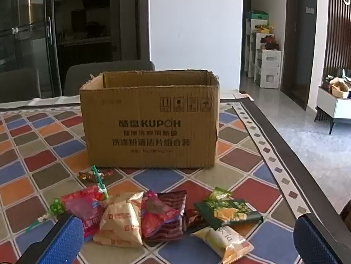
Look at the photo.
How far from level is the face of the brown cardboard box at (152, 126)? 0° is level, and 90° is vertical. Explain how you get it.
Normal (right, down, forward): [-0.03, 0.43, -0.90]
Up: [-0.03, -0.91, -0.42]
Result: 89 degrees
